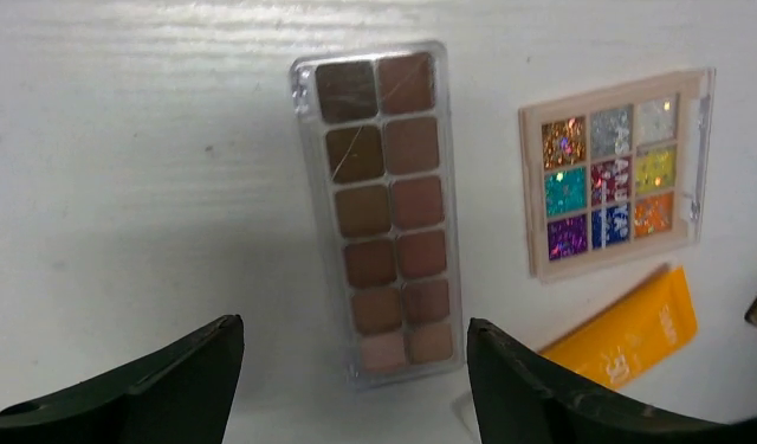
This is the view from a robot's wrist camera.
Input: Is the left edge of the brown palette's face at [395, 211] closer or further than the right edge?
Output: Closer.
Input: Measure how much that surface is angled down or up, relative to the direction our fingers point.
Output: 28 deg up.
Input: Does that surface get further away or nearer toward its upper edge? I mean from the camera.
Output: Nearer.
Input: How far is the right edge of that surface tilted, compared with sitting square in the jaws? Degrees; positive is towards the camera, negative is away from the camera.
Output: -7
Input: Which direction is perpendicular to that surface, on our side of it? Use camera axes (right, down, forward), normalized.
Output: (0.13, 0.28, -0.95)
